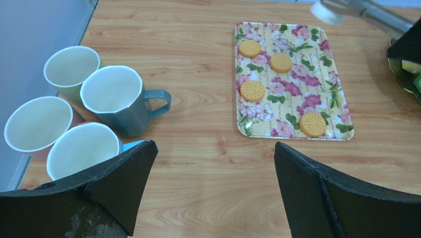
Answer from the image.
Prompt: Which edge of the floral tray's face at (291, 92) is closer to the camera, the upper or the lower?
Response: the lower edge

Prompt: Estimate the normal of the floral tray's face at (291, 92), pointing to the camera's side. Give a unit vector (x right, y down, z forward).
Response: [0.02, -0.46, -0.89]

